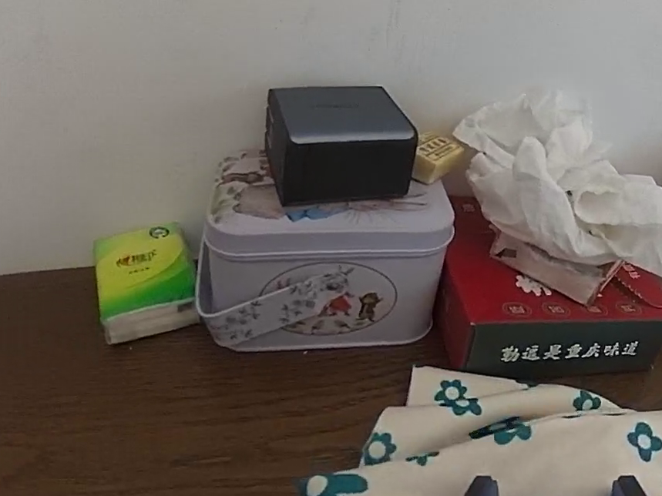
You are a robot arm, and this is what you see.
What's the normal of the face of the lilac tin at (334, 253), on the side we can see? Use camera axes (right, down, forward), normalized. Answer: x=0.08, y=0.52, z=-0.85
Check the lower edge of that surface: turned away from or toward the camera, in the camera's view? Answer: away
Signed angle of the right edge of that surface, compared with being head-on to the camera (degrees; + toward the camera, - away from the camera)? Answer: -6
